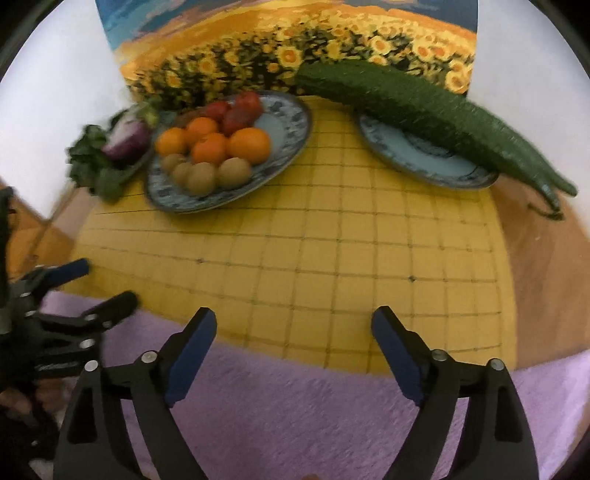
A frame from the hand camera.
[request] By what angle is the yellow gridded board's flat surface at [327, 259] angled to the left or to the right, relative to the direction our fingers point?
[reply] 12 degrees left
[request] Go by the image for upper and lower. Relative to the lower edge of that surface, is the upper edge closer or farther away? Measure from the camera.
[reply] farther away
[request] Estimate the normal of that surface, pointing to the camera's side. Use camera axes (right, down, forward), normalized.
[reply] (-0.16, -0.46, -0.88)
